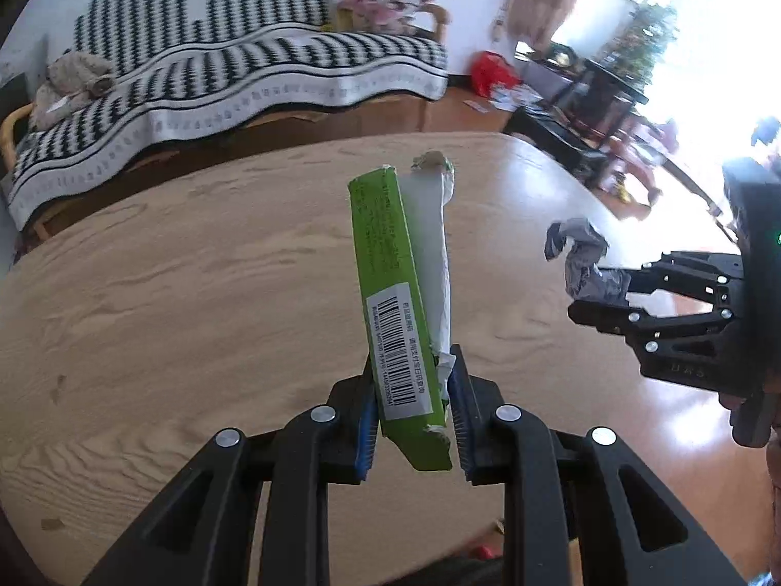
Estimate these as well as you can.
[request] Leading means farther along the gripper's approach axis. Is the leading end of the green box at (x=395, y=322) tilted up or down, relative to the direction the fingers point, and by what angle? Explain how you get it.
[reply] Ends: upper (x=372, y=168); lower (x=422, y=474)
Axis, lower to upper (right, down, forward): [-0.15, -0.92, 0.37]
Fingers: [0.05, -0.31, 0.95]
Result: 50 degrees up
